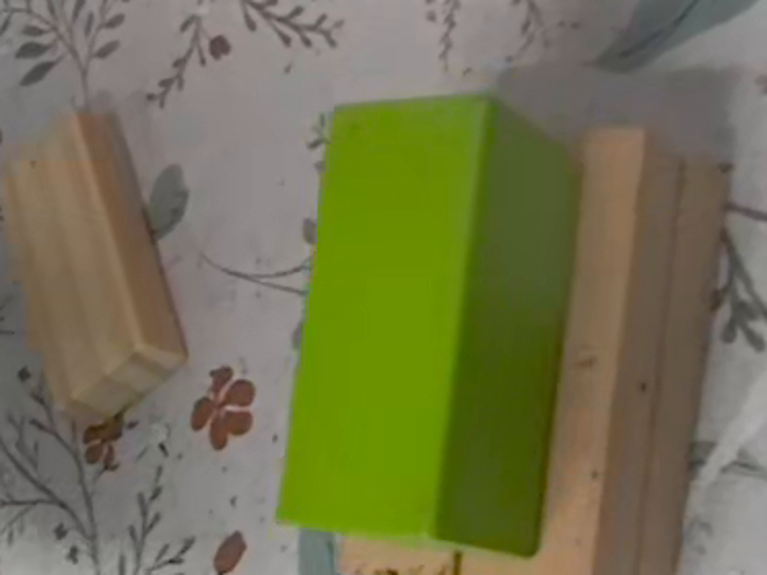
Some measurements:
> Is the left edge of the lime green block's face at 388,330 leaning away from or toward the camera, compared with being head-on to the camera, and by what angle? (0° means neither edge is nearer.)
36° away from the camera
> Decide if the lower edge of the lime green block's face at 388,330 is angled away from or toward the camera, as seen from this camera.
toward the camera
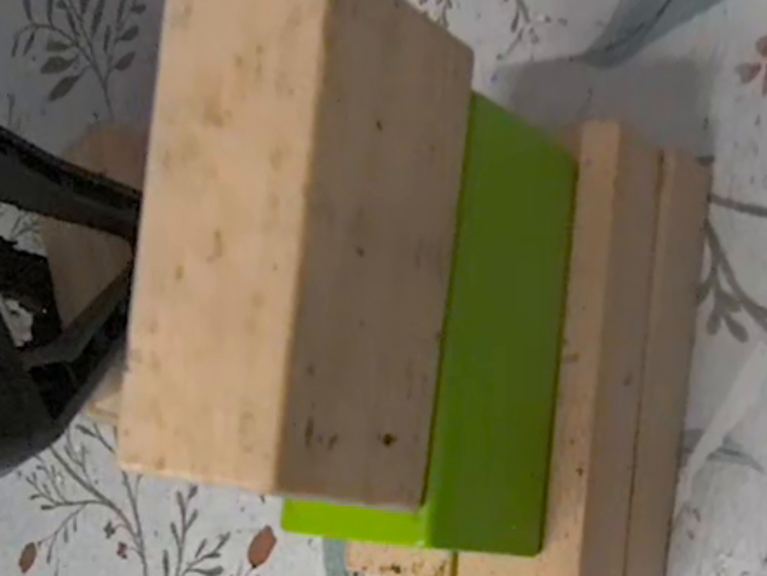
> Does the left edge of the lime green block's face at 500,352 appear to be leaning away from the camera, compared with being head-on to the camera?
no
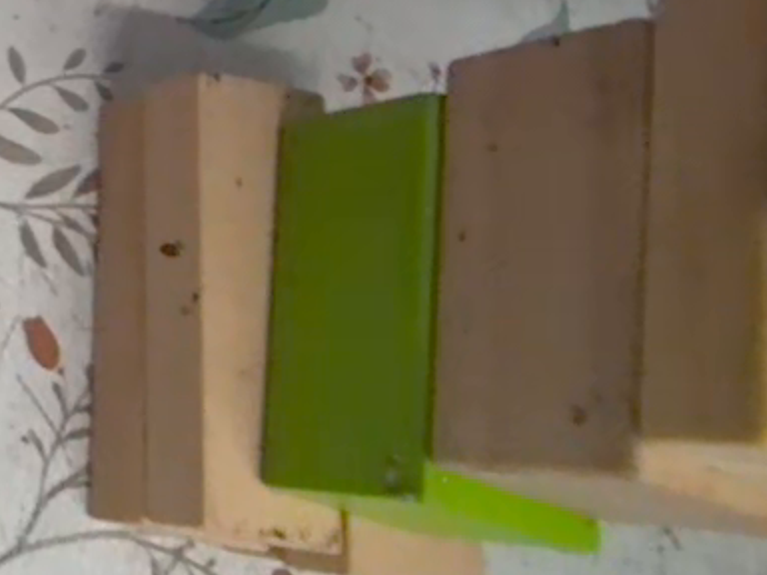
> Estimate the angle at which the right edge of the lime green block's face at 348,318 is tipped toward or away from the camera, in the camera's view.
46° toward the camera
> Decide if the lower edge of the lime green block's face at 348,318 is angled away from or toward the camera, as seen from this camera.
toward the camera
